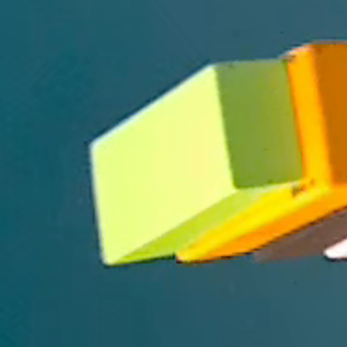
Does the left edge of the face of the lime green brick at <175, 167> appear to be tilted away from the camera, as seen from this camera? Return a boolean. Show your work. Normal (right, down, forward): x=-0.92, y=0.06, z=-0.39
Result: True
